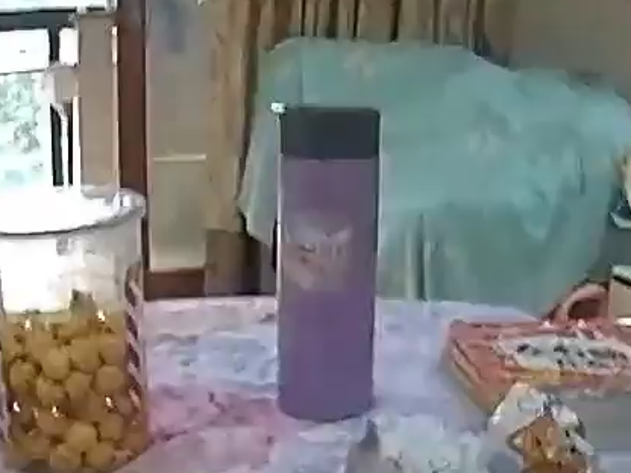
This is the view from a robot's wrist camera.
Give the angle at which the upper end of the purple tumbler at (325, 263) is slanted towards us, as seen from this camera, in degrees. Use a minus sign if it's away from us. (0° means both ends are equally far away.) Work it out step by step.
Ends: upper (328, 107); lower (323, 420)
Axis, lower to upper (right, down, forward): x=0.01, y=-1.00, z=-0.10
Result: 7

